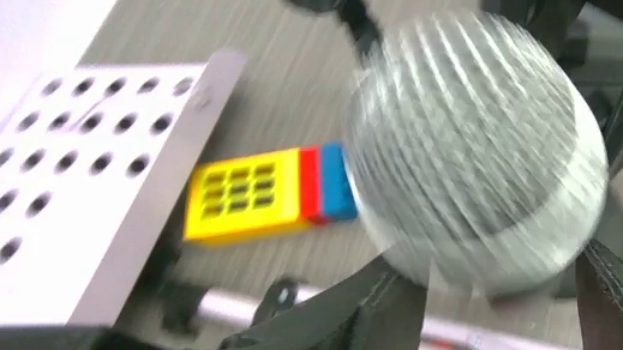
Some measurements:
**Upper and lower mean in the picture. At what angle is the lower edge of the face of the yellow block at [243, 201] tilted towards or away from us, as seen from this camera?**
20° towards us.

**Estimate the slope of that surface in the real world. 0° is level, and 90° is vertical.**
2°.

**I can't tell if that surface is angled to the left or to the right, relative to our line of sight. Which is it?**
To the left.

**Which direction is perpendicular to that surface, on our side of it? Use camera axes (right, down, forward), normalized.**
[-0.38, -0.34, -0.86]

